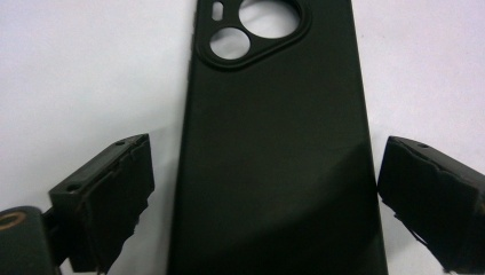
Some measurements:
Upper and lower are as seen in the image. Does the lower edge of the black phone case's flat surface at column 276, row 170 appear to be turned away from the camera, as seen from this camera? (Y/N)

N

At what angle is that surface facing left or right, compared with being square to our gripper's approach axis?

1 degree right

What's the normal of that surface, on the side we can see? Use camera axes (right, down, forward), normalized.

(0.02, -0.28, -0.96)

